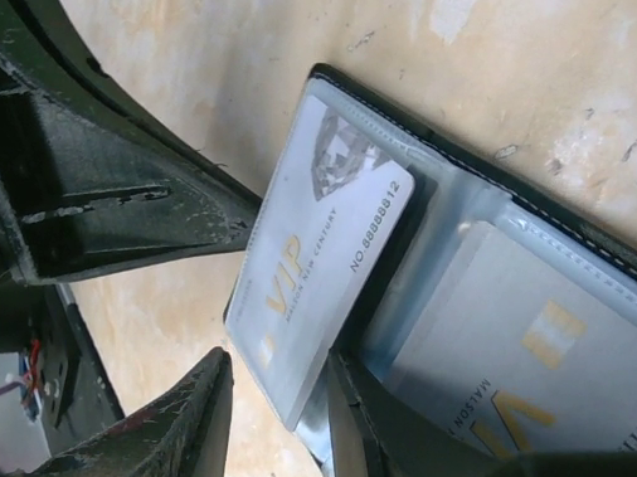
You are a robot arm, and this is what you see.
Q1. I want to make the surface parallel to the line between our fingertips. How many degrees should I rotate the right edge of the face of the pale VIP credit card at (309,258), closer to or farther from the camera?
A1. turn it 53 degrees farther from the camera

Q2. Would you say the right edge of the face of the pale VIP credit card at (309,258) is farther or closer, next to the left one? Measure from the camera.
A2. closer

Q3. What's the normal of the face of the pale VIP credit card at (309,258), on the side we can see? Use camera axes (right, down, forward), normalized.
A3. x=-0.77, y=-0.07, z=-0.64

